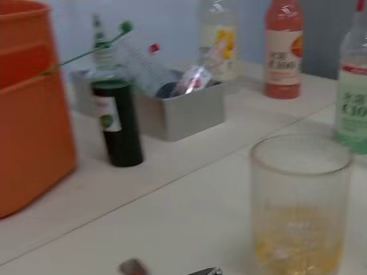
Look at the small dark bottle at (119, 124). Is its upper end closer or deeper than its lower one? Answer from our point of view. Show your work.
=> Ends: upper (110, 79); lower (128, 167)
Axis, lower to upper (right, down, forward): x=-0.07, y=-0.93, z=-0.36
Result: Closer.
